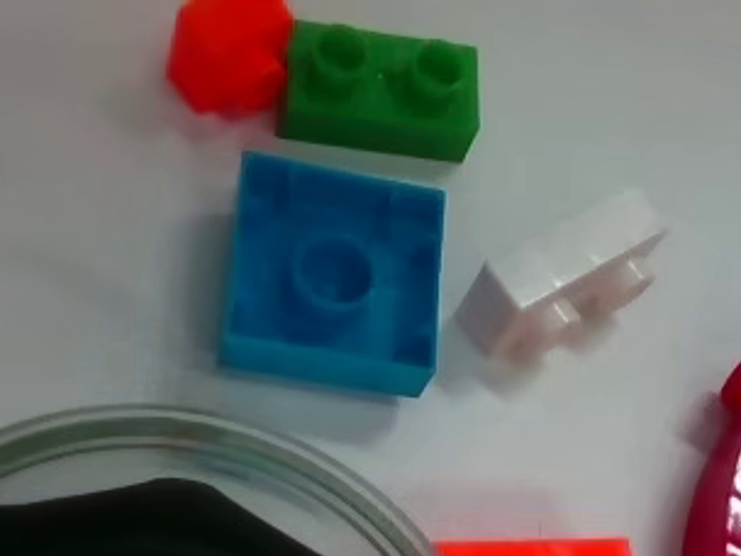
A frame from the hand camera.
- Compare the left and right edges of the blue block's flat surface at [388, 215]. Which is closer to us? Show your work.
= Normal (right, down, forward): (0.21, -0.46, -0.86)
Result: left
